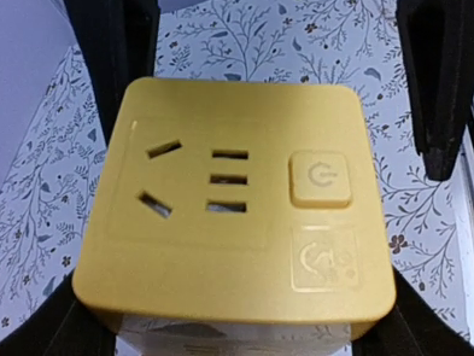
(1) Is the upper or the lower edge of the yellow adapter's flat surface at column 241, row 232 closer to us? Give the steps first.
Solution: Normal (right, down, forward): [0.00, -0.52, -0.86]
Result: The lower edge.
